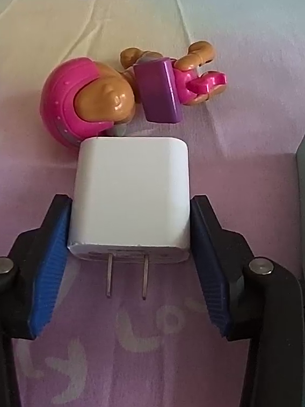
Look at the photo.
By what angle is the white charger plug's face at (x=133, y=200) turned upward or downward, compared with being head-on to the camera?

Up by 21°.

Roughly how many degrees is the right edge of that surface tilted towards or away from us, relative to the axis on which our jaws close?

Towards by 5°.

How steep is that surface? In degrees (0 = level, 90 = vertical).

1°.

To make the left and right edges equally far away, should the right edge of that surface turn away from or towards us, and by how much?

Turn it away from us by 4°.

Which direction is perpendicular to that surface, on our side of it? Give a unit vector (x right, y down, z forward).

x=-0.01, y=-0.35, z=-0.94

